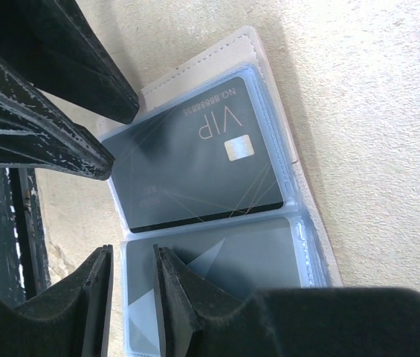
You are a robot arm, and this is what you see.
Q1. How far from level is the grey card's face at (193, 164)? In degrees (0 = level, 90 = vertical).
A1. 4°

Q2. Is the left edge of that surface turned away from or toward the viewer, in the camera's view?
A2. away

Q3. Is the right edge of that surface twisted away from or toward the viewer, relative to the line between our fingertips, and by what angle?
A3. 42° toward

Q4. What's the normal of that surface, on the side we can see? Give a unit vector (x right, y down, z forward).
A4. [-0.47, 0.07, -0.88]

